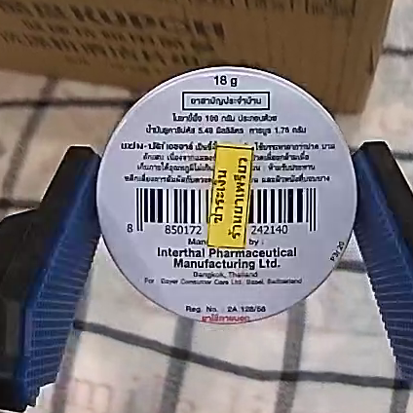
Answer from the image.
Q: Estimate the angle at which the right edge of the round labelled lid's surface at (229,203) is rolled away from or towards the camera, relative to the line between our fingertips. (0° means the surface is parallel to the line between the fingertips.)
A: 0 deg
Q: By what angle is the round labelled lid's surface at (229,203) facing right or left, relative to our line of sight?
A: 0 deg
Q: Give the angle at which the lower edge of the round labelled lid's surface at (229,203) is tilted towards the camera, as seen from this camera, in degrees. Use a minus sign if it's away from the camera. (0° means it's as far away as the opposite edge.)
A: -6
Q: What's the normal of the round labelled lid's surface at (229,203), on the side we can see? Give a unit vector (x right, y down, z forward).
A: x=-0.03, y=0.11, z=-0.99
